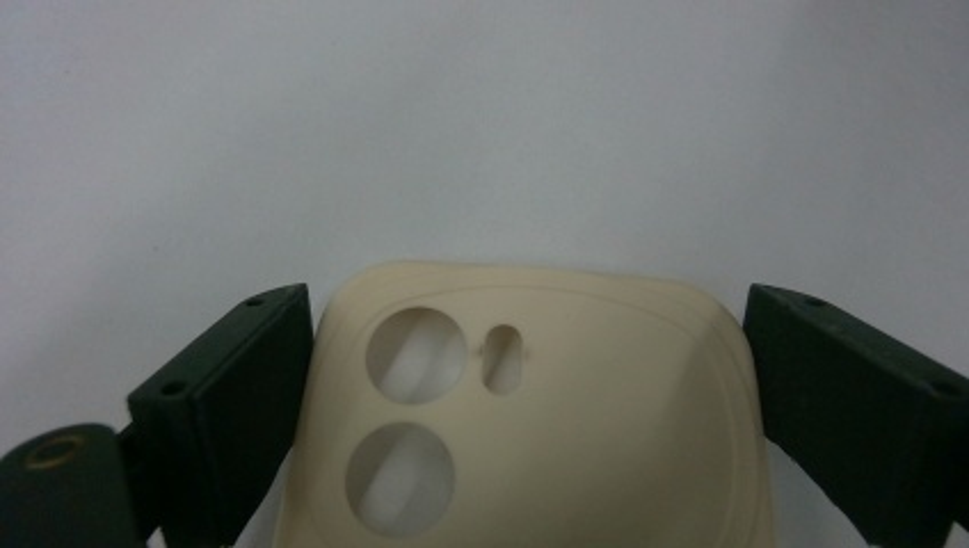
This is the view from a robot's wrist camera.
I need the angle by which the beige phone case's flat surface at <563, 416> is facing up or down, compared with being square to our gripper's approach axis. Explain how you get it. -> Normal (right, down, forward): [0.00, -0.34, -0.94]
Fingers: [0.00, -0.30, 0.95]
Result: 37° up
